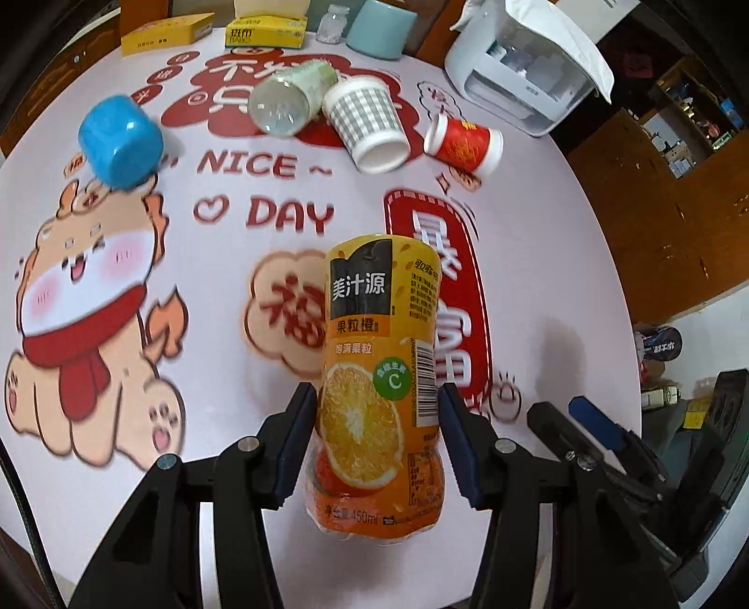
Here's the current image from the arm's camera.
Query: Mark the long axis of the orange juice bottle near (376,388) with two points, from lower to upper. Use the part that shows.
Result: (372,539) and (379,235)
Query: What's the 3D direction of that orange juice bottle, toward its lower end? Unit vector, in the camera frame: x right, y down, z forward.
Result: [-0.02, 0.94, -0.35]
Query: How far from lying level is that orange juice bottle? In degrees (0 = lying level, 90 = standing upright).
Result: 1°
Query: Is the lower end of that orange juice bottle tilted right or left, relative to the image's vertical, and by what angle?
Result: left by 1°
